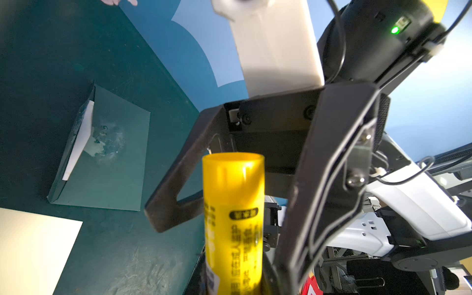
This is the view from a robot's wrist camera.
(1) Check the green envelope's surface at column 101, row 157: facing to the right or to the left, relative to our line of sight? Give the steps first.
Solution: Normal (right, down, forward): [0.76, -0.42, -0.50]
Result: right
